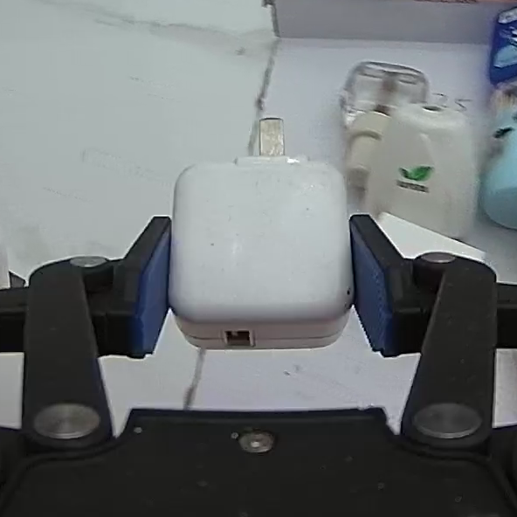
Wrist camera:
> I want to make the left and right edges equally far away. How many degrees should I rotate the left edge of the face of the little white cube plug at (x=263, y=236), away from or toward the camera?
0°
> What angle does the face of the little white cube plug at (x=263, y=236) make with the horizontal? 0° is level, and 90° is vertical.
7°
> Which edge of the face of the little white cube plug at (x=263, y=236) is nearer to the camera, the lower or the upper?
lower
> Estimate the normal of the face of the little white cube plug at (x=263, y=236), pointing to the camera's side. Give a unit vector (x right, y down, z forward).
(0.00, -0.45, -0.89)
